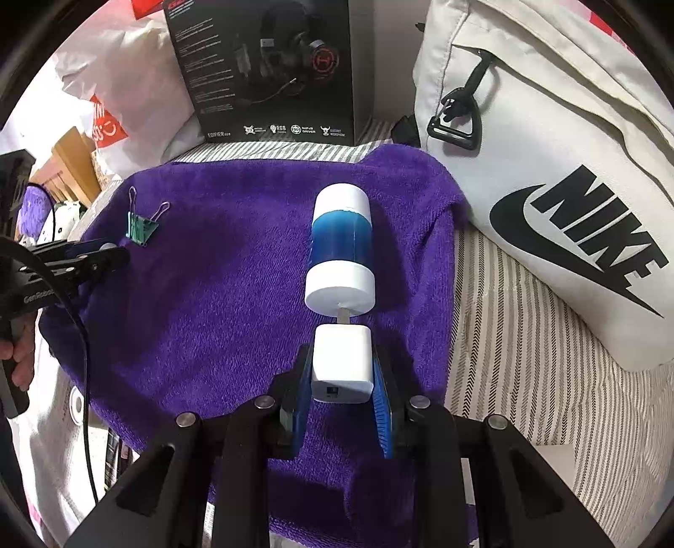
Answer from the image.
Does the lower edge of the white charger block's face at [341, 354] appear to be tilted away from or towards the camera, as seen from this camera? Towards the camera
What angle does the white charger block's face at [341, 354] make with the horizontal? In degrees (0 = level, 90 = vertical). 5°
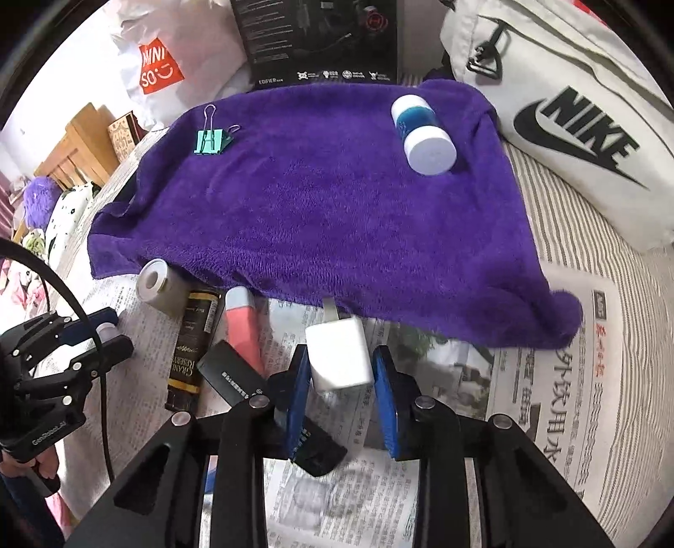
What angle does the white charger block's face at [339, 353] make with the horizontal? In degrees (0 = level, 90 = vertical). 4°
